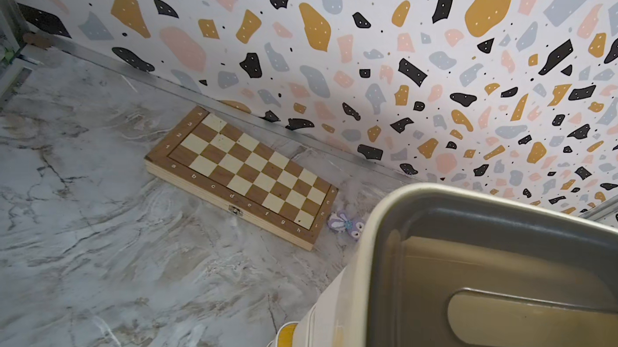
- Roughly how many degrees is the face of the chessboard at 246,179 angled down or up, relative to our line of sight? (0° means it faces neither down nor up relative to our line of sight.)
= Up by 34 deg
